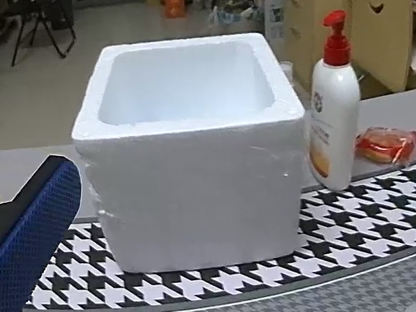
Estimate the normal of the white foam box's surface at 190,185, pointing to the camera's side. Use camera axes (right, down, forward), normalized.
x=0.08, y=0.60, z=-0.80

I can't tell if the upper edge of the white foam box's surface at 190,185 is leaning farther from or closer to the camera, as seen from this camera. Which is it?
Closer.

